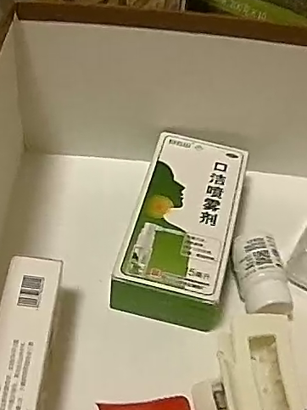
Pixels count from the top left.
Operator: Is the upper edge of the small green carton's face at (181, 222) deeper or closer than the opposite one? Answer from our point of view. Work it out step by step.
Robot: Normal (right, down, forward): (0.09, -0.64, -0.76)
Result: Deeper
